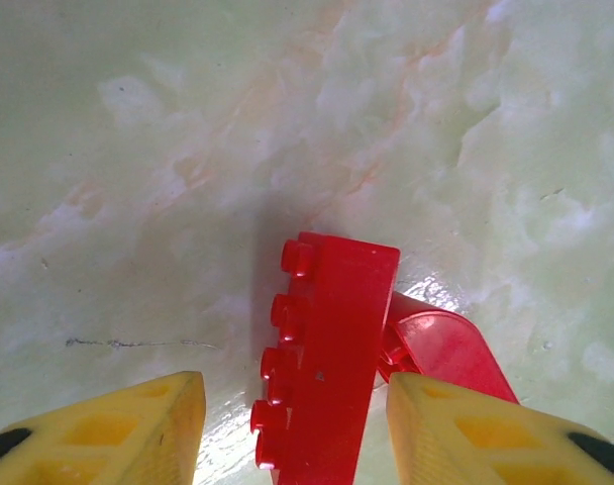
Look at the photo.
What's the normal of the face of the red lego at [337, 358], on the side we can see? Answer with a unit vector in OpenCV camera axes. (0.13, 0.04, -0.99)
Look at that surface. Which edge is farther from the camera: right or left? right
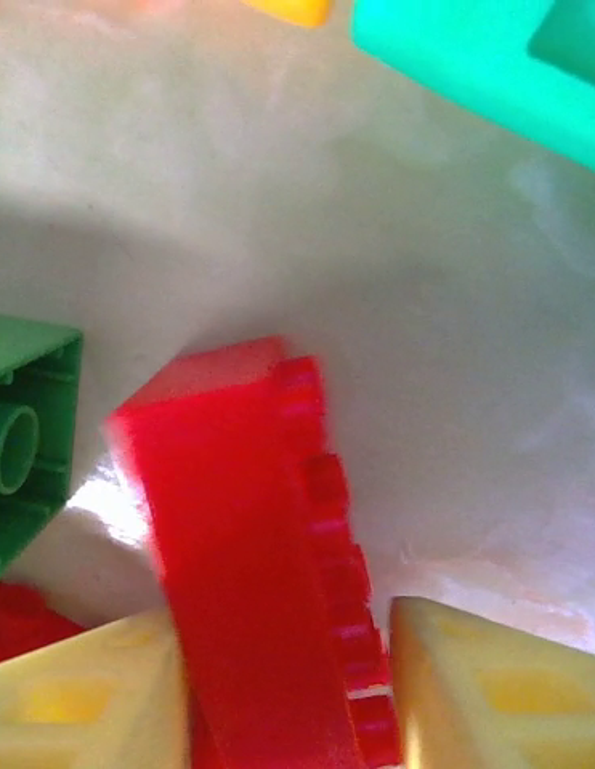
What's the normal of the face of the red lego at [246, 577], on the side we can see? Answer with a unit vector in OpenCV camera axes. (0.00, 0.25, -0.97)
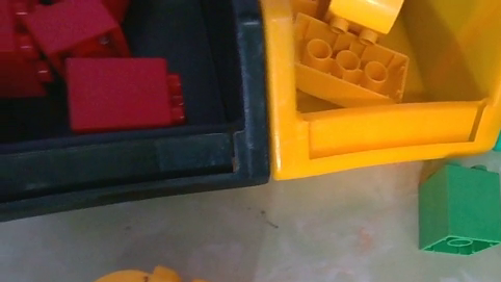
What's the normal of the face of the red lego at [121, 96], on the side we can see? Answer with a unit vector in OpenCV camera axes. (0.07, -0.46, -0.88)
